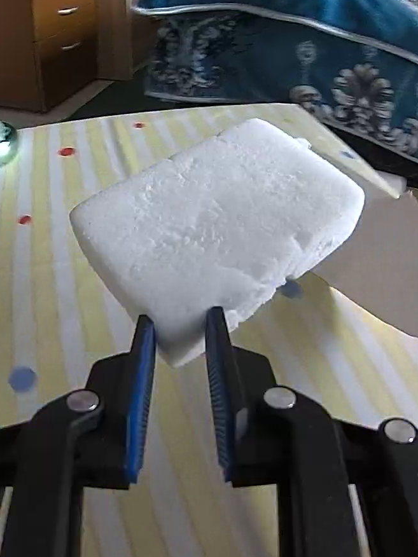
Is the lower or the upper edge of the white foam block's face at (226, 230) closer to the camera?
lower
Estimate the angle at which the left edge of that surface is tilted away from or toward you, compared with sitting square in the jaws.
2 degrees away
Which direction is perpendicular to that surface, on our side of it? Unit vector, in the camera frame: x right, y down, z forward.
(0.04, -0.48, -0.87)
